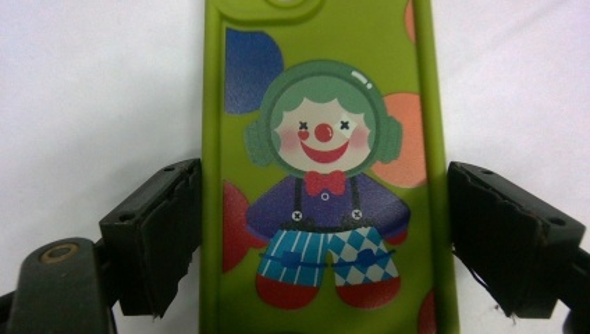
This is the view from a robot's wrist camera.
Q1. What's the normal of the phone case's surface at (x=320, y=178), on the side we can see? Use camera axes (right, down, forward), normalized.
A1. [-0.03, -0.12, -0.99]

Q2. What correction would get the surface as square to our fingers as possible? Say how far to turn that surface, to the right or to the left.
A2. Turn it 2° to the right.

